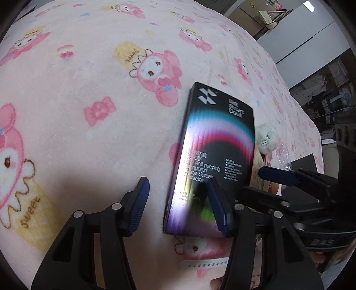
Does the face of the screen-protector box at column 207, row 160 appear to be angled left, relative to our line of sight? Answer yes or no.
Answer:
No
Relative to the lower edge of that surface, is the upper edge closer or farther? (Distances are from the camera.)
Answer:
Farther
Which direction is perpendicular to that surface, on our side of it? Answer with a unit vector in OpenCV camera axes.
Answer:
(0.29, -0.29, -0.91)
